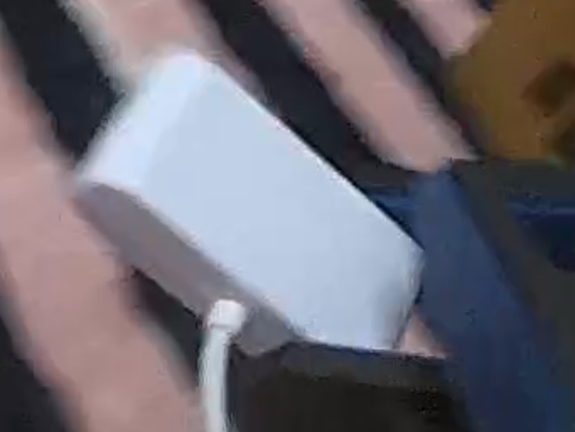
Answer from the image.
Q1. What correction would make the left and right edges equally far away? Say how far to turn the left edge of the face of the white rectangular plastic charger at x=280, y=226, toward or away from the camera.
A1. turn it 35 degrees away from the camera

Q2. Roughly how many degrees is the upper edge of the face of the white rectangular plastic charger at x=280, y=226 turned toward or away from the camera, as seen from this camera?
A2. 11 degrees away from the camera

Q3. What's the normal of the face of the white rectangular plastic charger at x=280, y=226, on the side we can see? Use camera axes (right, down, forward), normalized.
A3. [0.58, -0.17, -0.80]

